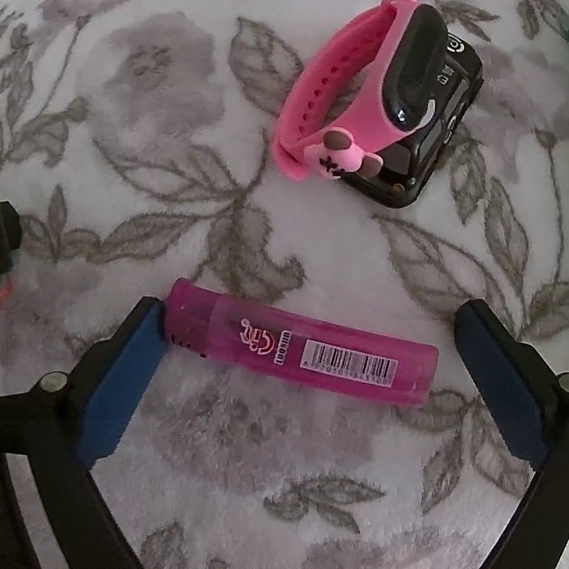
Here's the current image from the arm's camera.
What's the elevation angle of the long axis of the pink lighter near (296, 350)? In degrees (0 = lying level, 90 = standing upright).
0°
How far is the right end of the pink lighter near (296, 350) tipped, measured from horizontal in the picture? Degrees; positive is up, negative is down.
-16
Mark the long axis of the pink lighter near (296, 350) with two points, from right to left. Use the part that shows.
(432, 380) and (164, 306)
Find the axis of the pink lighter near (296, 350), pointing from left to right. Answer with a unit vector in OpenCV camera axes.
x=0.96, y=0.27, z=-0.09
